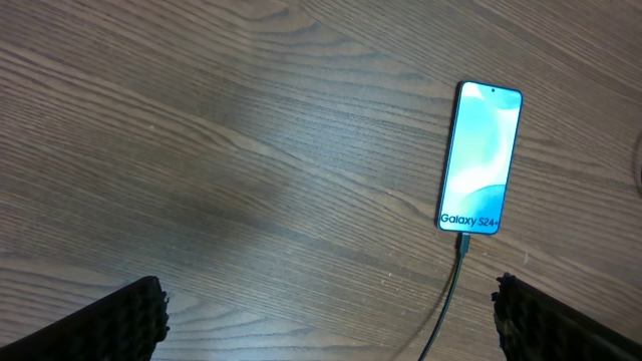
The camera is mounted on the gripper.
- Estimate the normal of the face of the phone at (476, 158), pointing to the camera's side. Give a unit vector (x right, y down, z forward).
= x=0.18, y=0.11, z=-0.98
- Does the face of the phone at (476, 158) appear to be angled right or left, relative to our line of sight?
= Right.
